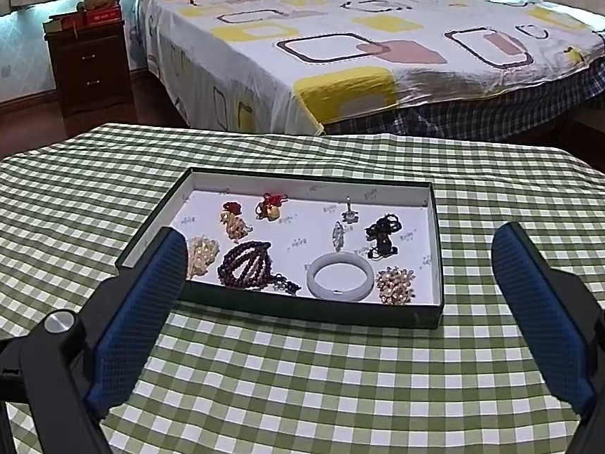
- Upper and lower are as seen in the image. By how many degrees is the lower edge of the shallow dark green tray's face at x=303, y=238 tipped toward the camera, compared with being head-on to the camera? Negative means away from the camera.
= 51
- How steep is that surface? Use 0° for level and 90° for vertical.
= 1°
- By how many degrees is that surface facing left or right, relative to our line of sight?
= left by 4°
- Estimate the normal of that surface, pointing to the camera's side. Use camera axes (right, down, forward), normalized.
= (-0.05, -0.79, -0.61)
